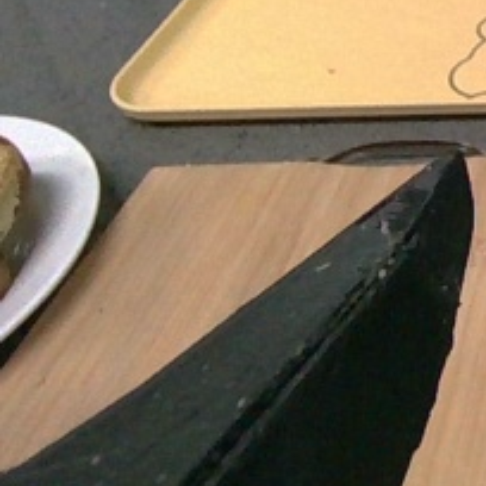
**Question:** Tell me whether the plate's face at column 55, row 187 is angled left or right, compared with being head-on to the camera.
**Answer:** left

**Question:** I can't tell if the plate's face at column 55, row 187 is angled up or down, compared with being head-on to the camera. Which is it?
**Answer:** up

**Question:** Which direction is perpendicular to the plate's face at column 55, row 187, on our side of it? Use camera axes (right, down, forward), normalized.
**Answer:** x=-0.48, y=-0.57, z=-0.67

